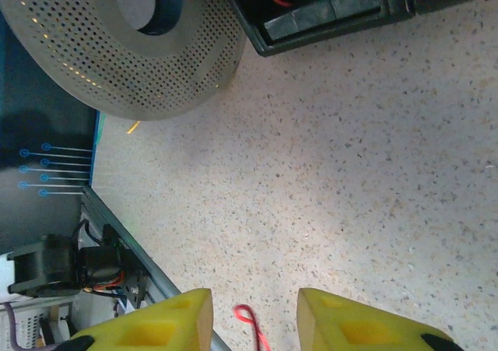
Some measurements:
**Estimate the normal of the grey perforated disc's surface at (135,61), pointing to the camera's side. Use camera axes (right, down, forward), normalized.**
x=0.60, y=0.39, z=-0.70

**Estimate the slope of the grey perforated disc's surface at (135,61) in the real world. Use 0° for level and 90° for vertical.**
90°

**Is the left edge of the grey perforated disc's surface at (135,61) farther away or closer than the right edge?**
closer

